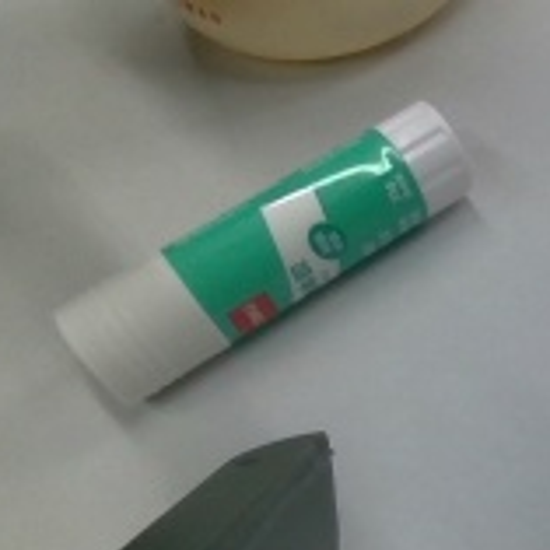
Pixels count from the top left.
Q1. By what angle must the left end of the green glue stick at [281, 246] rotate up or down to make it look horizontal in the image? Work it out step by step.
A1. Ends: left [87, 364]; right [457, 140]
Result: turn it up by 31°

